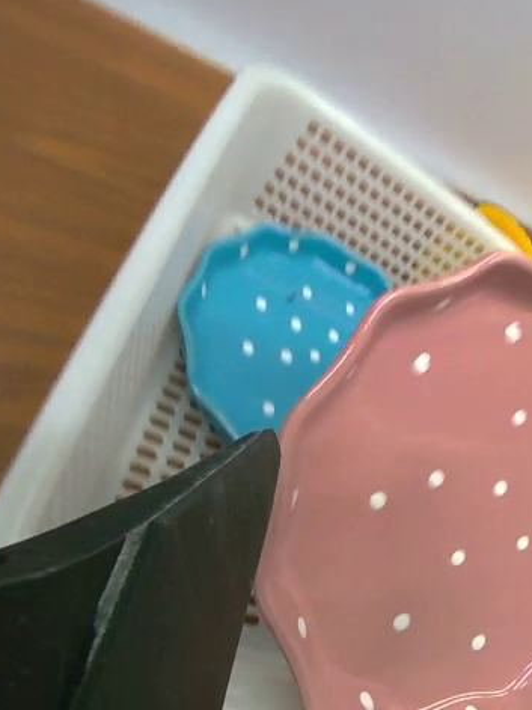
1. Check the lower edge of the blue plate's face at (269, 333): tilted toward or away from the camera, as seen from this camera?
toward the camera
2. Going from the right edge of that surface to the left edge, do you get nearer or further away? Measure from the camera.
nearer
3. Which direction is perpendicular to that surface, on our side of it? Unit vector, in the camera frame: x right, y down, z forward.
x=0.46, y=-0.43, z=-0.78
